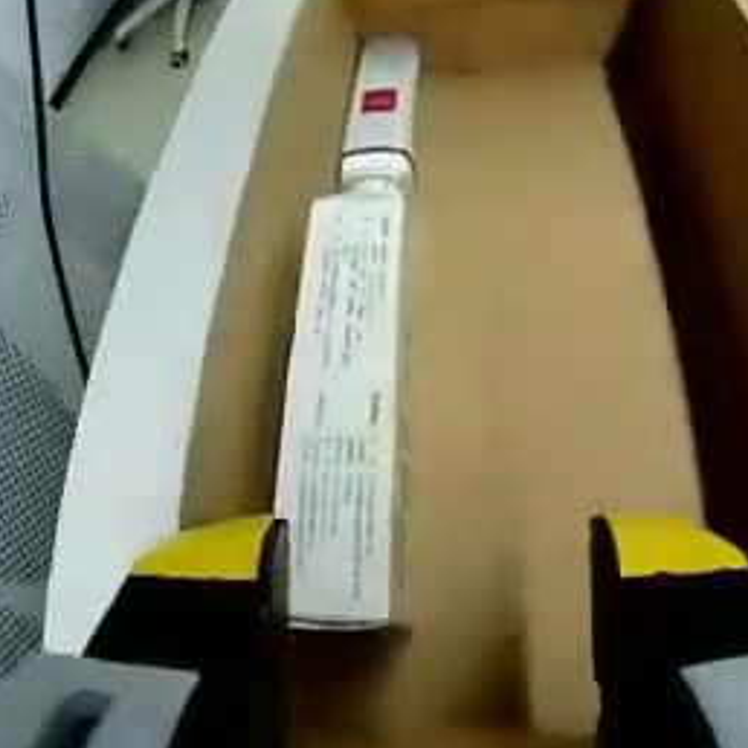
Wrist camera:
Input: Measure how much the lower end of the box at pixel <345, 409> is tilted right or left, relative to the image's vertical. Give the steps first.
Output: Ends: lower <339, 630>; upper <358, 187>
Result: 2° left.
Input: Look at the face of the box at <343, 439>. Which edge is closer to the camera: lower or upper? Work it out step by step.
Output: Normal (right, down, forward): x=-0.18, y=-0.40, z=-0.90
Result: The lower edge.
